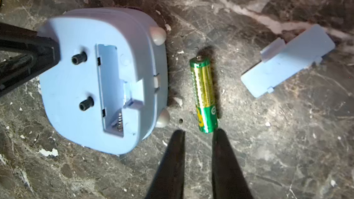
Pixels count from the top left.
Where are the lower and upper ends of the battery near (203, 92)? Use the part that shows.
(209, 132) and (198, 55)
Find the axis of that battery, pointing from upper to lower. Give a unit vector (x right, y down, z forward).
x=0.17, y=0.89, z=0.42
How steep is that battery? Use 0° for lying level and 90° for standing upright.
1°
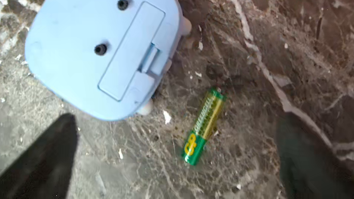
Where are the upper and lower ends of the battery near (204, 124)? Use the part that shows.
(220, 89) and (187, 163)
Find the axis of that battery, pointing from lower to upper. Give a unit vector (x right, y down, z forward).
x=0.49, y=-0.86, z=-0.12
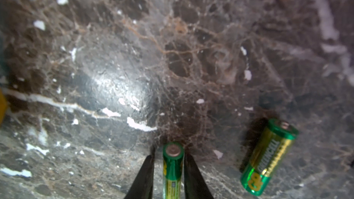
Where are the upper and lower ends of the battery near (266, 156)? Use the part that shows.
(286, 121) and (247, 191)
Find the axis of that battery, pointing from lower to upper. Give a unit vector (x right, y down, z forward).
x=0.18, y=-0.88, z=-0.44
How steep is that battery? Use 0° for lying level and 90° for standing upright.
0°
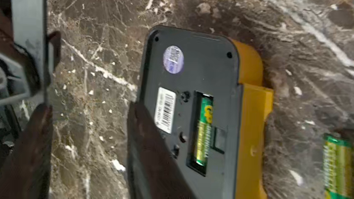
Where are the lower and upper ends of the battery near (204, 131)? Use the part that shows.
(200, 170) and (207, 95)
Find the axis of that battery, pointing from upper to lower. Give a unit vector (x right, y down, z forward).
x=-0.19, y=0.98, z=0.10
